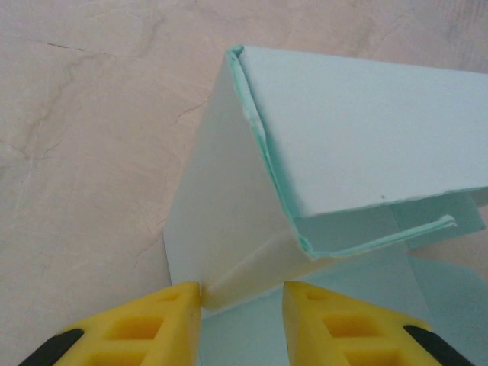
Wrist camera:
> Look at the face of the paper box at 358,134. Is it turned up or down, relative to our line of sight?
up
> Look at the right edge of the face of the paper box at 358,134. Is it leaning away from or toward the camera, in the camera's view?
away
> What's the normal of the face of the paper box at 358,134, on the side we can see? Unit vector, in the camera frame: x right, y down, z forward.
[0.33, -0.46, -0.82]
